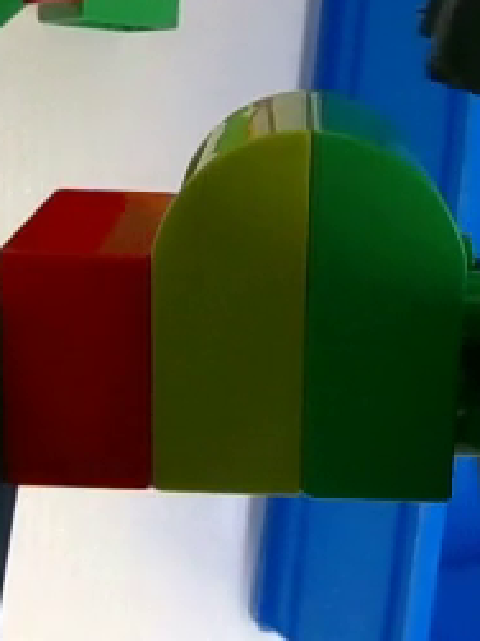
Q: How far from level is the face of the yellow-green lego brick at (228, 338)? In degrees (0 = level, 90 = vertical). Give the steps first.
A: Normal (right, down, forward): x=-0.09, y=0.36, z=-0.93
Up: x=0.55, y=0.20, z=-0.81
Result: 39°
